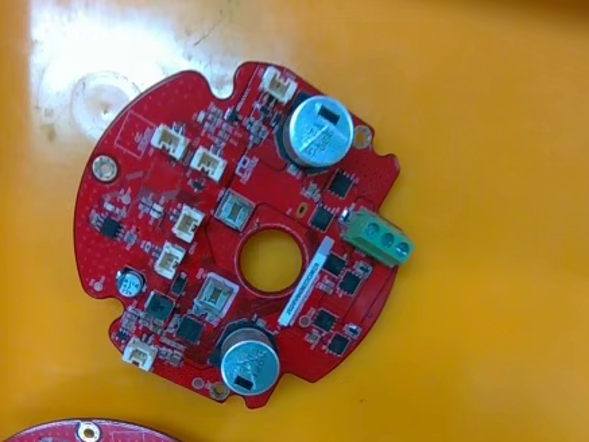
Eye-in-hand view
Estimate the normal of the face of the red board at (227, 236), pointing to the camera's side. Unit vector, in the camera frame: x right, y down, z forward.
x=0.15, y=0.06, z=-0.99
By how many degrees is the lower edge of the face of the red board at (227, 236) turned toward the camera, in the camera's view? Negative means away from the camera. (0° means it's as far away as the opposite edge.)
-5
